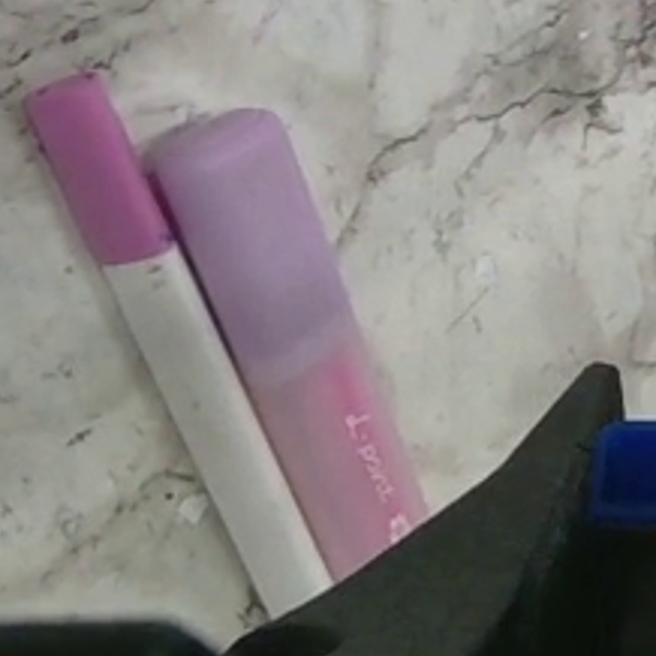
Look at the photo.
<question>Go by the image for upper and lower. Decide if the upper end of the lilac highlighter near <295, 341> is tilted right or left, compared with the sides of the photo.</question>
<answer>left</answer>
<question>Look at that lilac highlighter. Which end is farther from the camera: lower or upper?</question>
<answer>lower</answer>
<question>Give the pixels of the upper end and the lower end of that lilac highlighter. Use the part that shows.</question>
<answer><215, 116> and <376, 562></answer>
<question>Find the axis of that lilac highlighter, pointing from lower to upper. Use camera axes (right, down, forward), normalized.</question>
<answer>(-0.29, -0.85, -0.43)</answer>
